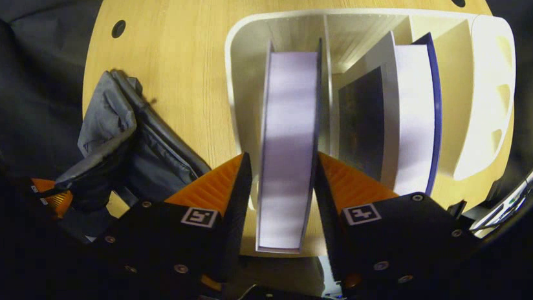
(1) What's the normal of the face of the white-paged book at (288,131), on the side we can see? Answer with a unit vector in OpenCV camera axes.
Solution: x=-0.14, y=0.12, z=-0.98
